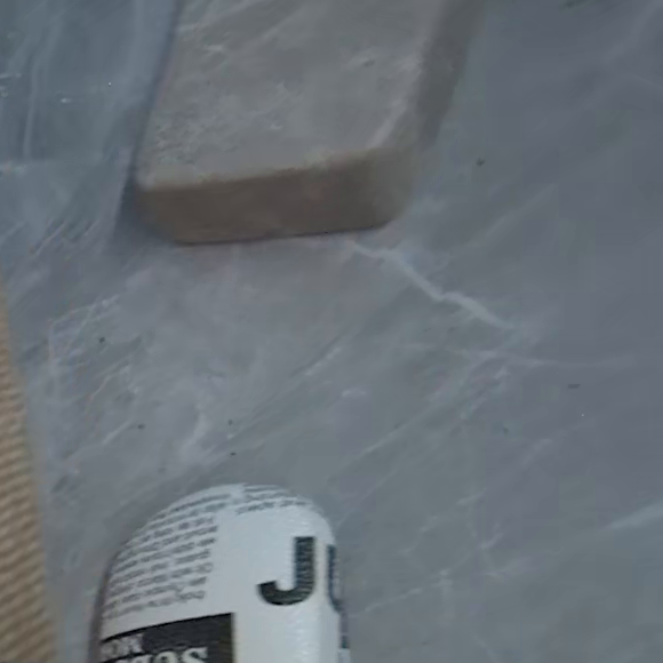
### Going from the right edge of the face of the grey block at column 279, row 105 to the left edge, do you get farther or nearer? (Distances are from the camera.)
farther

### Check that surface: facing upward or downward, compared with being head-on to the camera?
up

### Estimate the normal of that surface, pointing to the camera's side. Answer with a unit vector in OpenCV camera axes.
x=-0.23, y=-0.36, z=-0.90

